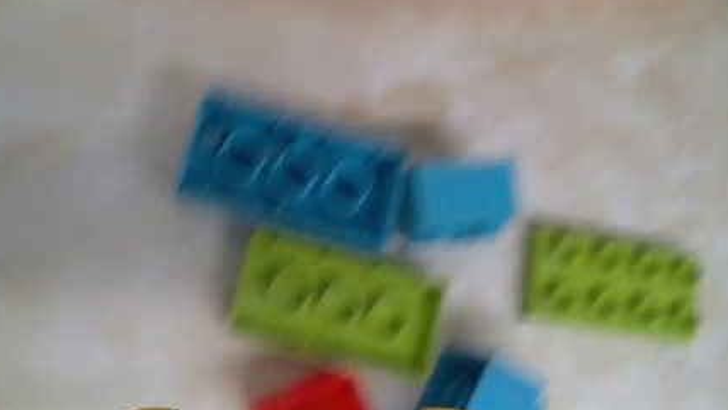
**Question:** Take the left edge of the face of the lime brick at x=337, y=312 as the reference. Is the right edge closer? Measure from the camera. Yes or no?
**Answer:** No.

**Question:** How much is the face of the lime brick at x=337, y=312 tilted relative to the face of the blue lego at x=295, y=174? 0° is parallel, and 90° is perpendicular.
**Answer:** 1°.

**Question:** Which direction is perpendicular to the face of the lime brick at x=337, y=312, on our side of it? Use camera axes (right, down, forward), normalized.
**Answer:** [0.31, -0.08, -0.95]

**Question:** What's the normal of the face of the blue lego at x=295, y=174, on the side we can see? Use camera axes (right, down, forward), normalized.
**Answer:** [0.30, -0.08, -0.95]

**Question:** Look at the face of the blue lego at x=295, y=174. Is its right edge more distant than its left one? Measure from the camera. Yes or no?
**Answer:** Yes.

